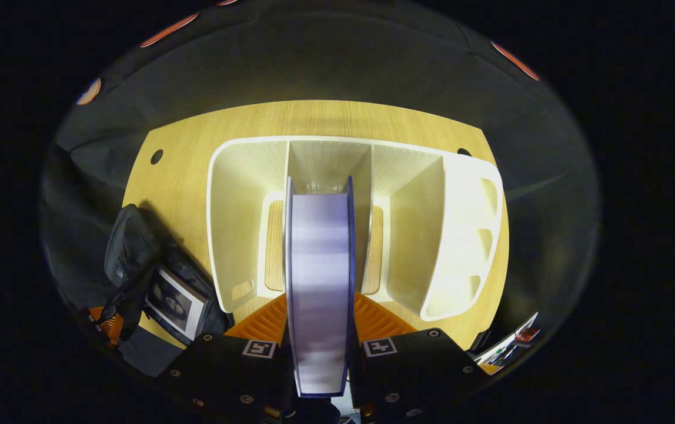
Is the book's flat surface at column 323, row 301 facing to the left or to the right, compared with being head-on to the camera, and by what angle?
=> right by 2°
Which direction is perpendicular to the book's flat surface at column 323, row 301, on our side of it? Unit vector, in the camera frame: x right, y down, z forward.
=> (0.10, -0.28, -0.95)
